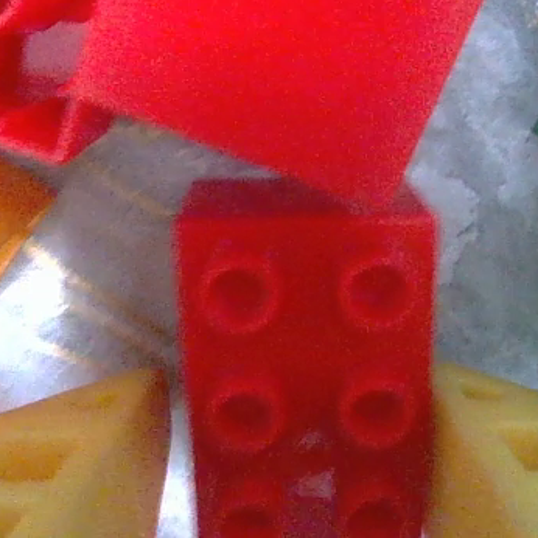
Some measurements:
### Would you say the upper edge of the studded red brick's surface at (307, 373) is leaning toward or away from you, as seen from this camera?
toward me

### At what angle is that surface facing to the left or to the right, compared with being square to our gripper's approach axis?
1° to the left

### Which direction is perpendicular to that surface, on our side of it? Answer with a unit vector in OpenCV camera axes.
(-0.04, 0.37, -0.93)

